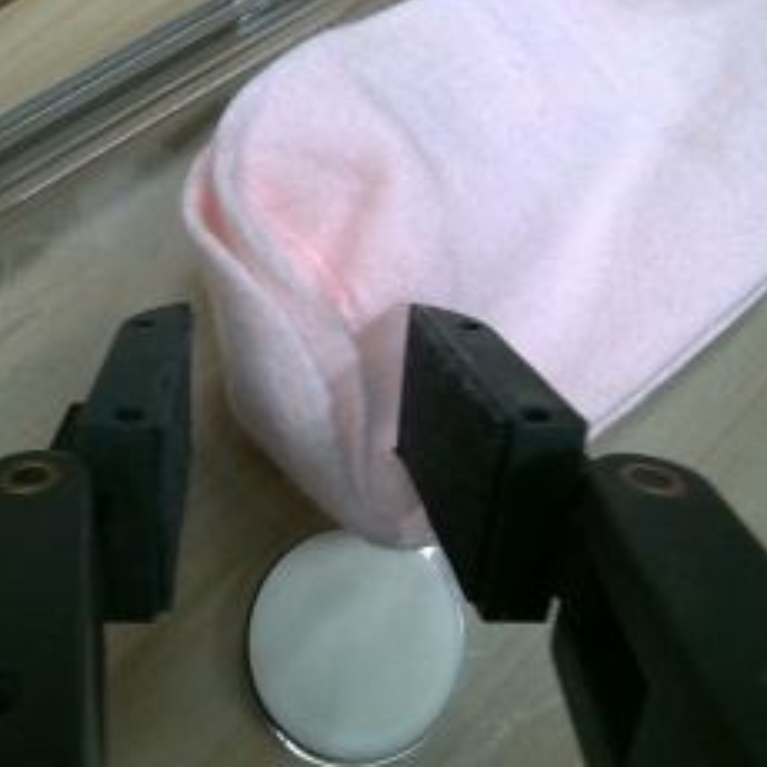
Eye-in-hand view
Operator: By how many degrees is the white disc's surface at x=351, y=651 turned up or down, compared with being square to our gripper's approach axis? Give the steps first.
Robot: Normal (right, down, forward): x=0.32, y=-0.18, z=-0.93
Fingers: x=-0.17, y=-0.32, z=0.93
Result: Up by 29°.
